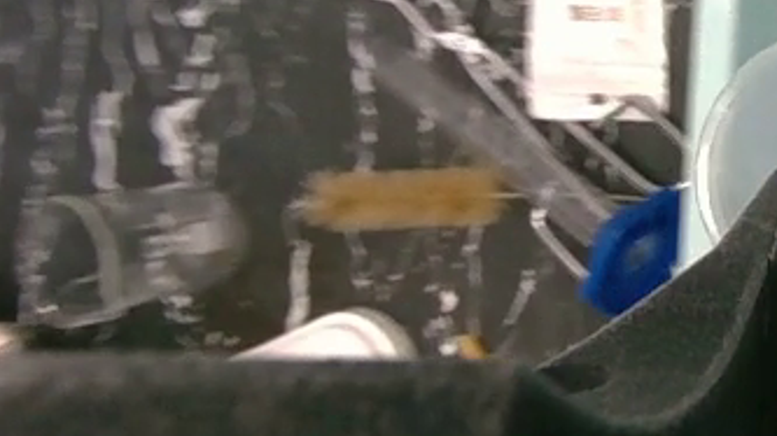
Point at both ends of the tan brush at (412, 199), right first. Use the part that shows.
(512, 195) and (304, 204)
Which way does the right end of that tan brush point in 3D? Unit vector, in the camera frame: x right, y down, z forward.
[0.79, -0.01, -0.62]
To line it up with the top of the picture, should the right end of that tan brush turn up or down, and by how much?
Turn it 3° down
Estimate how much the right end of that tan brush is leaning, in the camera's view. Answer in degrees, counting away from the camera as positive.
-37
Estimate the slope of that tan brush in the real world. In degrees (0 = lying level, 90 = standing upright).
8°
